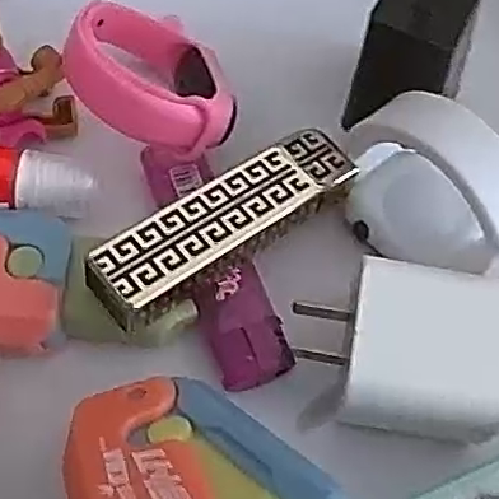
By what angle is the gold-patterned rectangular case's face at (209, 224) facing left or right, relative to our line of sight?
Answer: 7 degrees right
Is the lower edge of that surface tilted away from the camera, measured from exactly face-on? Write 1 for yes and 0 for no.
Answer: 0
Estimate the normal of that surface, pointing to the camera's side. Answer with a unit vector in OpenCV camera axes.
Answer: [0.15, -0.52, -0.84]
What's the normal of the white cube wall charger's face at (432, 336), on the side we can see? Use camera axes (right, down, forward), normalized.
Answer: [0.03, -0.45, -0.89]
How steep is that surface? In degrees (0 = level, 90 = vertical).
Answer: 3 degrees
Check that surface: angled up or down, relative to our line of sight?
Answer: Up
